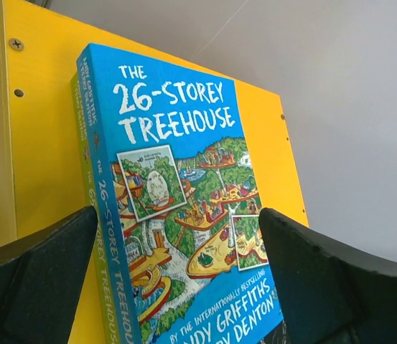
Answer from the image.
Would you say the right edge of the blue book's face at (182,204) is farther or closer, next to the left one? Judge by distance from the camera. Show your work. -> Normal (right, down, forward): (0.67, -0.24, -0.70)
Result: farther
